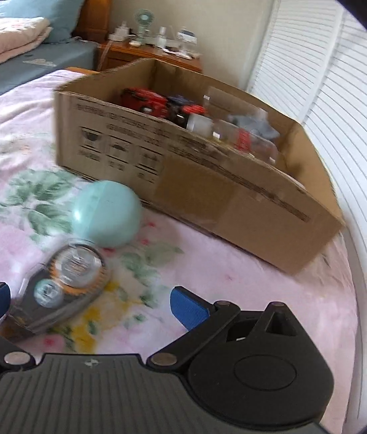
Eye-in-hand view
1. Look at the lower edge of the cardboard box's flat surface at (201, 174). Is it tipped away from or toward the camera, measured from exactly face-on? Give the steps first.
Normal (right, down, forward): x=-0.24, y=0.62, z=-0.74
Result: away from the camera
